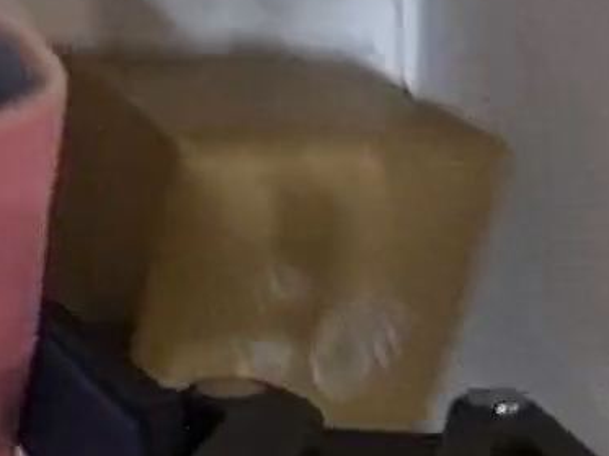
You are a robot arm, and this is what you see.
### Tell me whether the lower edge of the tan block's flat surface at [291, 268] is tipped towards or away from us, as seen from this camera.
Away from us

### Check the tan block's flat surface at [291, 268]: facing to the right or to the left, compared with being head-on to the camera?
To the right

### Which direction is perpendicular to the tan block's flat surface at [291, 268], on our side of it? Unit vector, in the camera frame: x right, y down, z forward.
[0.40, 0.40, -0.82]

